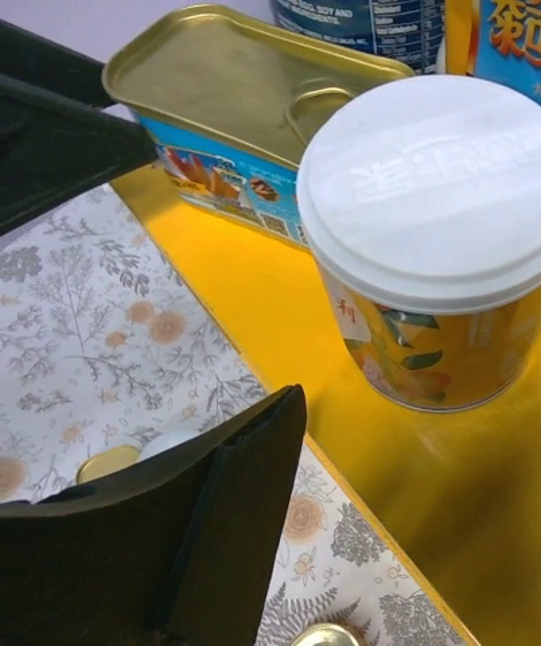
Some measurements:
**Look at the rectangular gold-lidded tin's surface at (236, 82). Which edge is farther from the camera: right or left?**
Left.

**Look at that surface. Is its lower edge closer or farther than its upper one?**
Closer.

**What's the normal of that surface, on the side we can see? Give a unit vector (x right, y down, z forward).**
[-0.26, -0.46, -0.85]

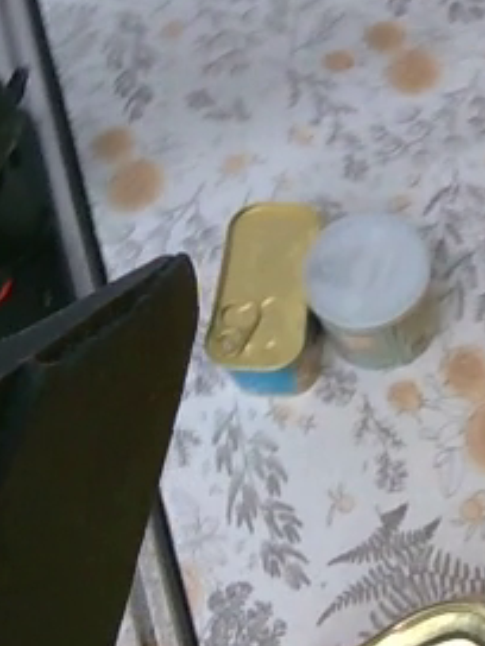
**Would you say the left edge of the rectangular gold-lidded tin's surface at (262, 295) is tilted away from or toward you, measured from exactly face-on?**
Away.

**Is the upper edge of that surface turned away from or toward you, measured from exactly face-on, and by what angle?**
24 degrees away.

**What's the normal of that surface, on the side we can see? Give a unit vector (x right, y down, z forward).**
[-0.28, -0.37, -0.88]

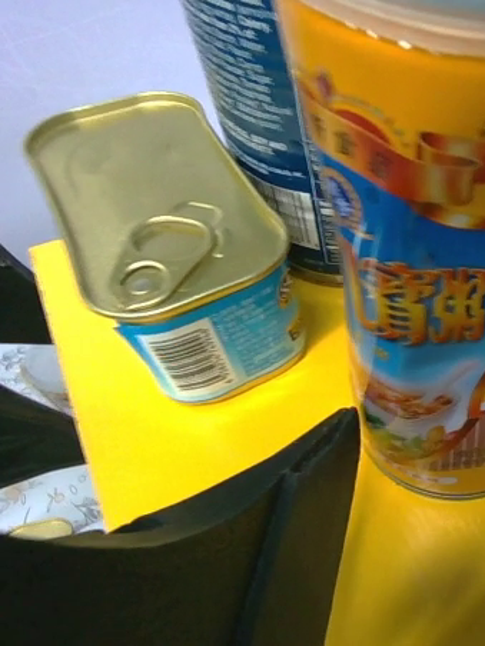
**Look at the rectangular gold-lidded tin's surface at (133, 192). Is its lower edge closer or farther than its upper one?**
Closer.

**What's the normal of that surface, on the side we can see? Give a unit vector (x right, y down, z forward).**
[-0.23, -0.62, -0.75]

